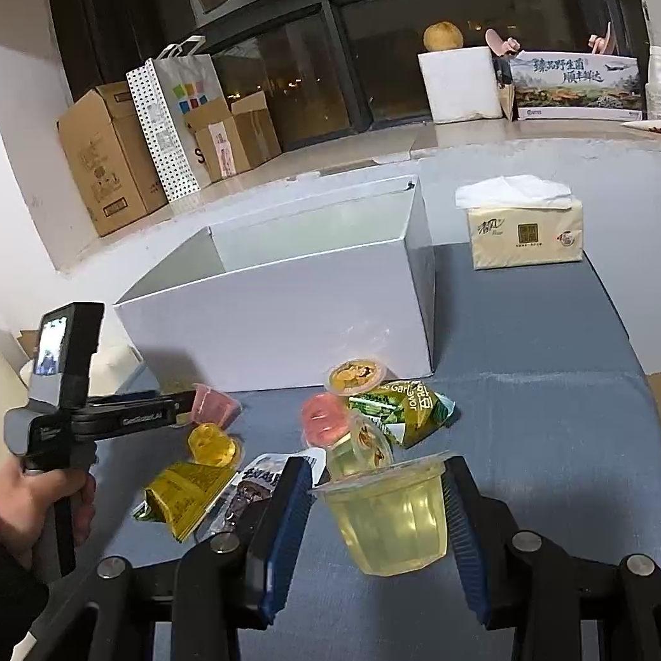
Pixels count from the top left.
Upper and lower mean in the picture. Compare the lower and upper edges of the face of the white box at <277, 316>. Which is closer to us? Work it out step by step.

Normal (right, down, forward): x=-0.22, y=0.59, z=-0.78
Result: the upper edge

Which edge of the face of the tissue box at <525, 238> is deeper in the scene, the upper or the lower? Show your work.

Normal (right, down, forward): x=-0.22, y=0.60, z=-0.77
Result: the lower edge

